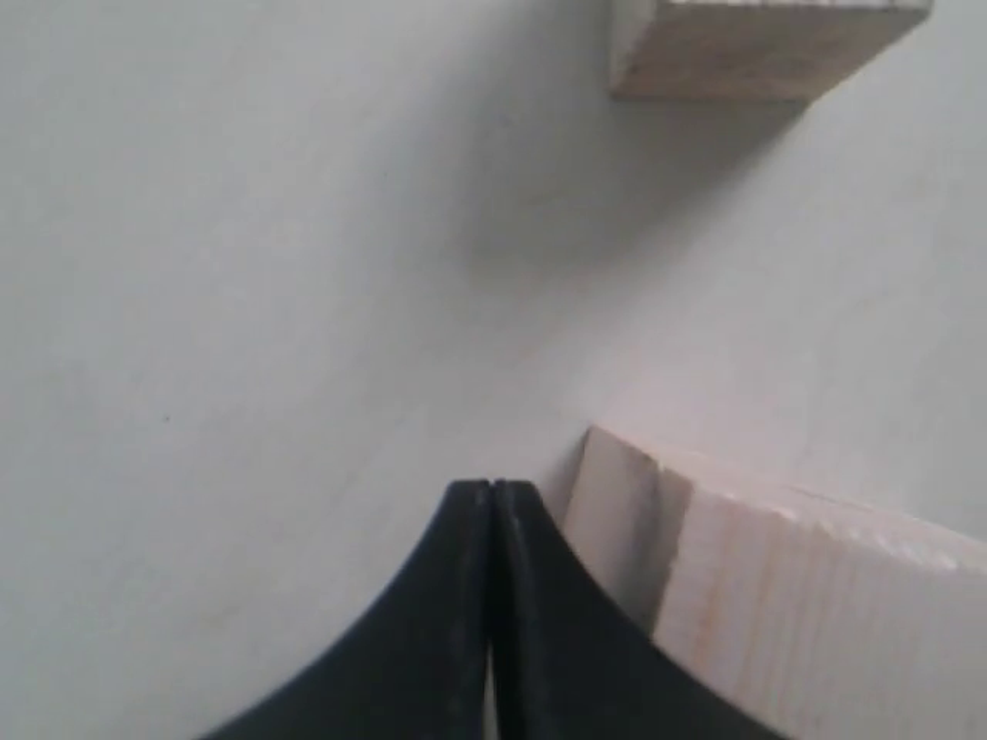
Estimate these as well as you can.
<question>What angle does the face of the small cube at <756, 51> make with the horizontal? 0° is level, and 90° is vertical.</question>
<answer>89°</answer>
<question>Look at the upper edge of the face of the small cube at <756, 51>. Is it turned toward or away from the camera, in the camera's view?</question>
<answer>toward</answer>
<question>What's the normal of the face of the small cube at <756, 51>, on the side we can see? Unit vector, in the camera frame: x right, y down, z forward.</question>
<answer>x=-0.01, y=1.00, z=0.02</answer>
